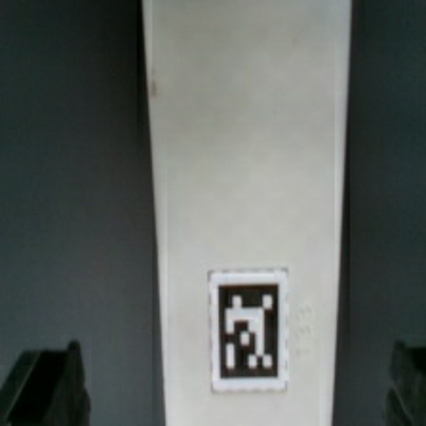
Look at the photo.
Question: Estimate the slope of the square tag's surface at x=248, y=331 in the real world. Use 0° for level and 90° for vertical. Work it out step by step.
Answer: Normal (right, down, forward): (-0.02, 0.26, -0.97)
Up: (-0.03, 0.28, -0.96)
Result: 1 degree.

